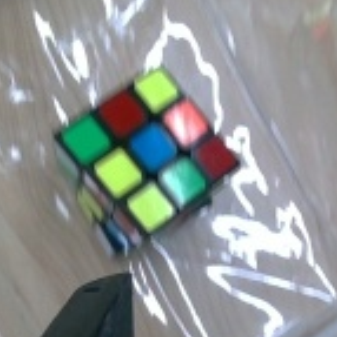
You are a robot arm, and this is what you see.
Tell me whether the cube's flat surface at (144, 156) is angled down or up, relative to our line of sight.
up
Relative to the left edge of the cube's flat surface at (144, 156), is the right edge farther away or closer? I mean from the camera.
farther away
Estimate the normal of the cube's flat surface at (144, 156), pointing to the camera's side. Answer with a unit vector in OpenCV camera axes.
x=0.19, y=-0.31, z=-0.93
